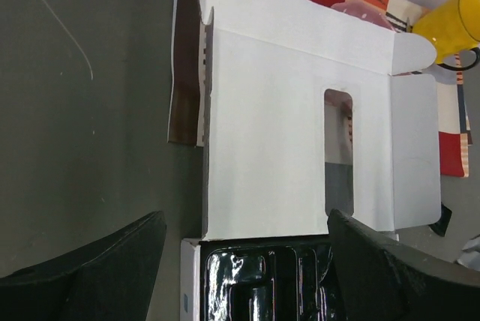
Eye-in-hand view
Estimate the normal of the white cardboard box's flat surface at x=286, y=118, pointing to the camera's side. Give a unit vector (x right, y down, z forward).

(0.42, -0.12, -0.90)

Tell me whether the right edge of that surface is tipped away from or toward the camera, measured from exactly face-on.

away

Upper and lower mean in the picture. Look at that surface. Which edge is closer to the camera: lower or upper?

lower

